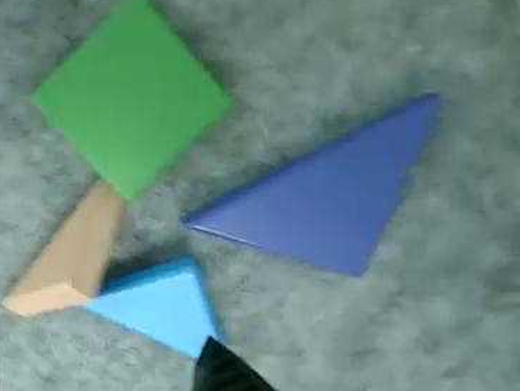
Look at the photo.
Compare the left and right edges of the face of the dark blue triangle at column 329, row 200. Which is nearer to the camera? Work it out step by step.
Normal (right, down, forward): (0.22, 0.30, -0.93)
Result: left
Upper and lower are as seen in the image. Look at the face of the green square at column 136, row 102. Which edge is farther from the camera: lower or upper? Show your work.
Normal (right, down, forward): (0.22, 0.32, -0.92)
Result: lower
